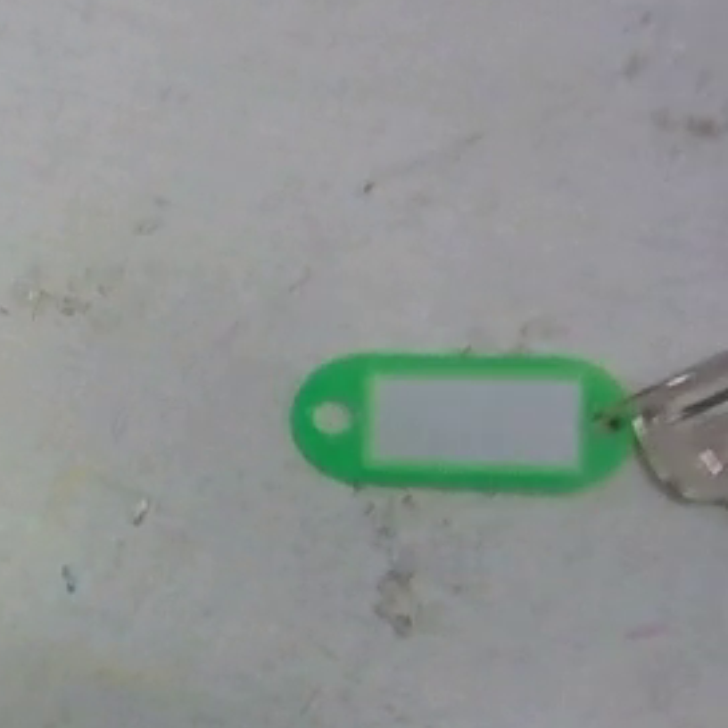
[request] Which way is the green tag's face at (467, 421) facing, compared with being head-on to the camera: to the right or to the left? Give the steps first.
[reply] Normal (right, down, forward): (0.35, -0.29, -0.89)
Result: To the right
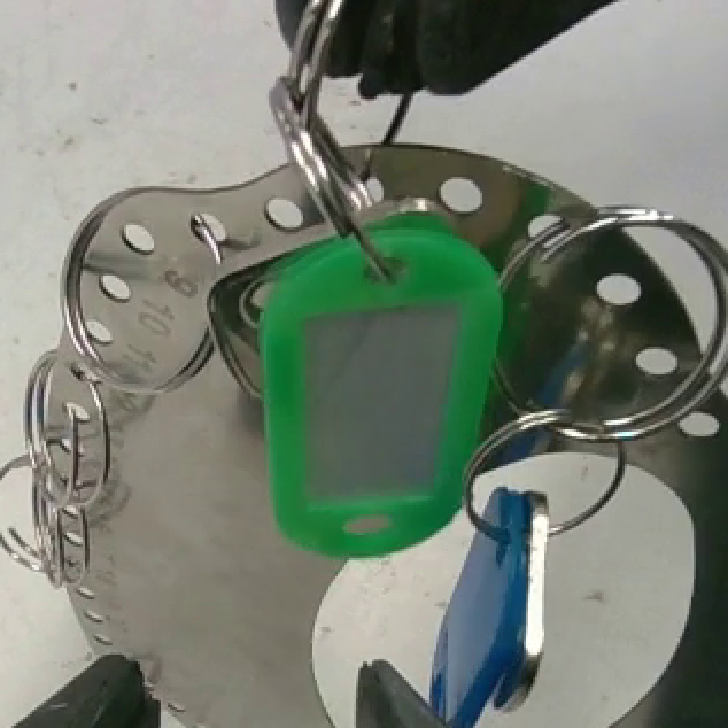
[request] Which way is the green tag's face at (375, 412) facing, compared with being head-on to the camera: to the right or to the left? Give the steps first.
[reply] Normal (right, down, forward): (0.21, 0.44, -0.87)
Result: To the right
